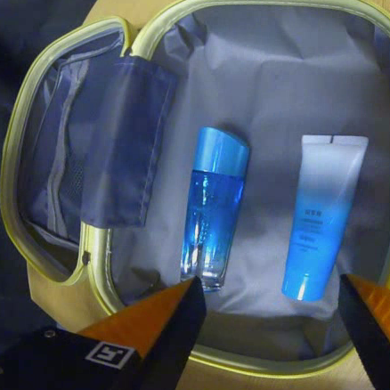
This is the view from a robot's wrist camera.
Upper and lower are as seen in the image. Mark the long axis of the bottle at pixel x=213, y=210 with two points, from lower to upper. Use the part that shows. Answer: x=200, y=290 and x=228, y=130
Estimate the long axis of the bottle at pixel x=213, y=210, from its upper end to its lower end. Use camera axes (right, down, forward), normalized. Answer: x=-0.16, y=0.98, z=0.14
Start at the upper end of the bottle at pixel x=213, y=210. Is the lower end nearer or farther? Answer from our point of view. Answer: farther
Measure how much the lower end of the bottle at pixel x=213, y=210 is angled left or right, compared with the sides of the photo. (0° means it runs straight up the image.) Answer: 10 degrees left
